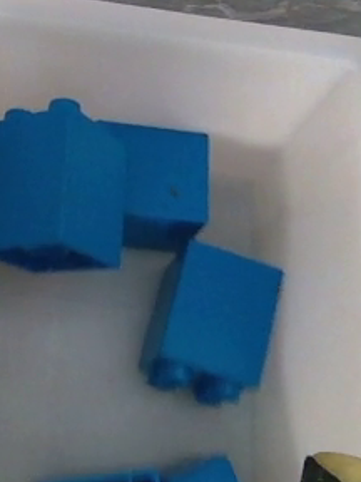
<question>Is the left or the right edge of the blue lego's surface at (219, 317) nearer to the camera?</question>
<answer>The left edge.</answer>
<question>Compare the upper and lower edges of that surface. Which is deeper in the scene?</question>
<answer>The upper edge.</answer>
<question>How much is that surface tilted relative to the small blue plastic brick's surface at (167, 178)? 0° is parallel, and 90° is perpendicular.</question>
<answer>2°.</answer>
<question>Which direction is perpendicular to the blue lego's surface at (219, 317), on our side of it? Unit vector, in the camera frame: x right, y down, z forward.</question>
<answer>[0.24, -0.29, -0.93]</answer>
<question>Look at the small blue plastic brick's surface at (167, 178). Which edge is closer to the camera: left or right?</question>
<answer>The left edge.</answer>
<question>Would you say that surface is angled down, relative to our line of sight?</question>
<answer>No.</answer>
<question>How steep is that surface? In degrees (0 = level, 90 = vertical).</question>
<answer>1°.</answer>
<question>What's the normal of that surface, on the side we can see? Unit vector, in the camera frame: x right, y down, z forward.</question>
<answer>[0.24, -0.32, -0.92]</answer>
